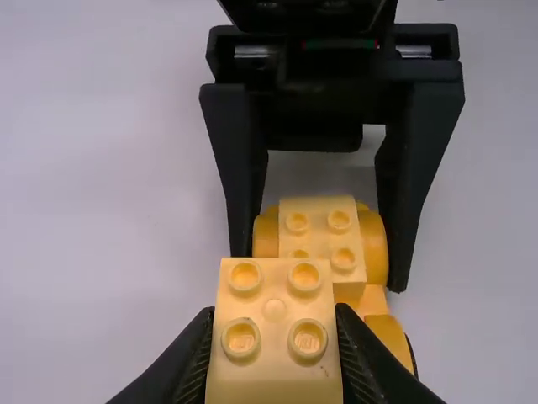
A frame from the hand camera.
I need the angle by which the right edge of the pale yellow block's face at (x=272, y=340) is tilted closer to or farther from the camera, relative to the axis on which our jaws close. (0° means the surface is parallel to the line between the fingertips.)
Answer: 3° closer
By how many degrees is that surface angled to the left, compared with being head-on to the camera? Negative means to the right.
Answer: 4
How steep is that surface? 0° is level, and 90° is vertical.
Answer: 2°
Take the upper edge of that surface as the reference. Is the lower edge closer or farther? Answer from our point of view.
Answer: Closer
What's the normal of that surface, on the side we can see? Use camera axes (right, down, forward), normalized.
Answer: x=-0.08, y=-0.58, z=-0.81
